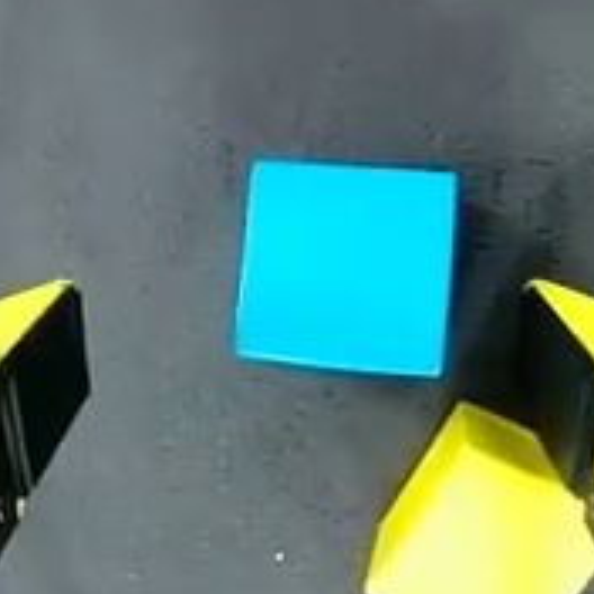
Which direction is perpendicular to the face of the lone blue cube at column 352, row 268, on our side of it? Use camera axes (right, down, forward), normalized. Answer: x=-0.19, y=0.01, z=-0.98
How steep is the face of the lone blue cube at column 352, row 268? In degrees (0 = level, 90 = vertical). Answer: 4 deg.
